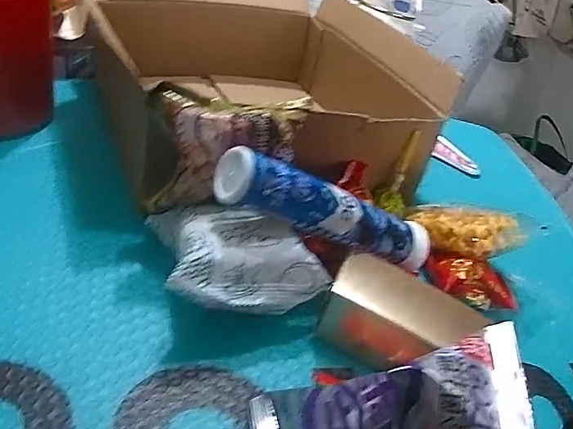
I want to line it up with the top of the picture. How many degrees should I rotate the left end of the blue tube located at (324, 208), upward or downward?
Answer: Turn it downward by 24 deg
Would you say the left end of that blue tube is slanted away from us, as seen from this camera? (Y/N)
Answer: N
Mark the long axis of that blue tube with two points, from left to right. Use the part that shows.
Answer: (217, 165) and (427, 258)
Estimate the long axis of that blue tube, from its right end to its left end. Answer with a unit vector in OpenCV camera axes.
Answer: [-0.75, -0.28, -0.61]
